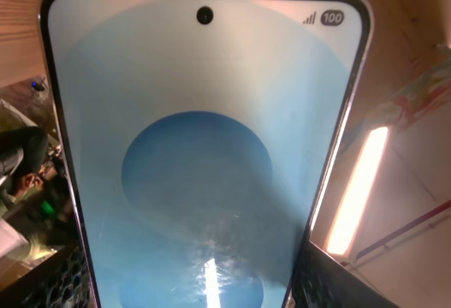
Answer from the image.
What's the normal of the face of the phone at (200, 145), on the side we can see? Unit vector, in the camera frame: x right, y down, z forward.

(0.08, 0.40, -0.91)

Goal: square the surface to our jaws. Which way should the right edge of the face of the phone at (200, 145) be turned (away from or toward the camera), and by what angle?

Turn it away from the camera by 1 degree.

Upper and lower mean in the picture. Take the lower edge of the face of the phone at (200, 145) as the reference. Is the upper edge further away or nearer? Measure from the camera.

Nearer.

